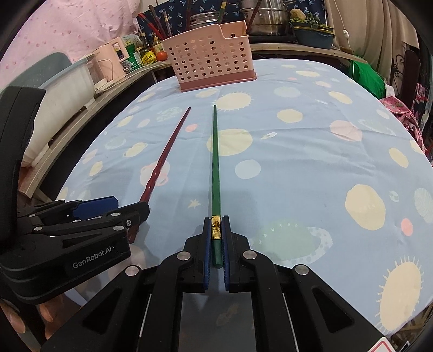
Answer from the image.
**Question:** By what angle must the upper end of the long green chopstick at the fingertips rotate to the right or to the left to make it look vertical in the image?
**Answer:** Turn it 1° right.

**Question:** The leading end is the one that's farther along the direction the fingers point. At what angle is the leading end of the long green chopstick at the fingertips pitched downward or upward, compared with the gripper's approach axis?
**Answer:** 34° up.

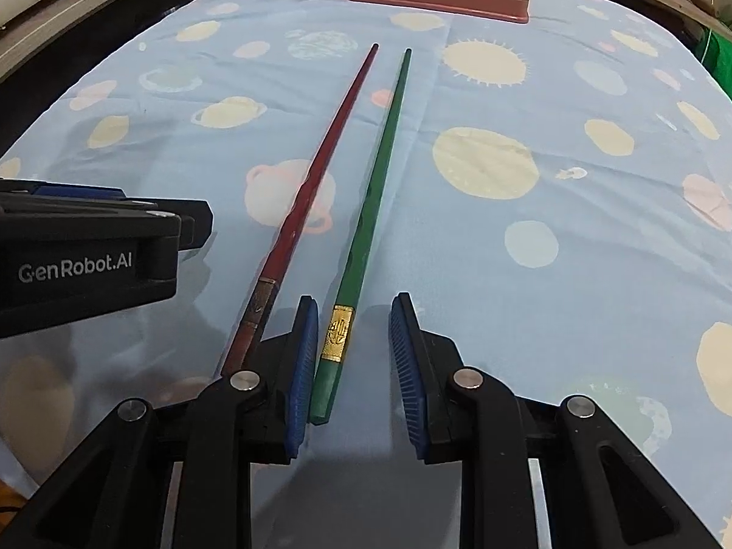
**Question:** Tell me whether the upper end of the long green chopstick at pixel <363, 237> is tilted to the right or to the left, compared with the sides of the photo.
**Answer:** Right.

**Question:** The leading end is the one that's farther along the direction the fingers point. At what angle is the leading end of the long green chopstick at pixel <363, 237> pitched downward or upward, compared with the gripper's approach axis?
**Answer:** 35° up.

